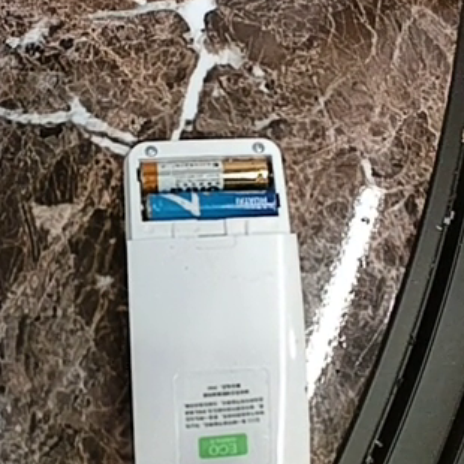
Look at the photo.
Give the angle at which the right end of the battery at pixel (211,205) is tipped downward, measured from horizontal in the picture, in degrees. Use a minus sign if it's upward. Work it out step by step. Ends: right (277,203); left (145,208)
Result: -2
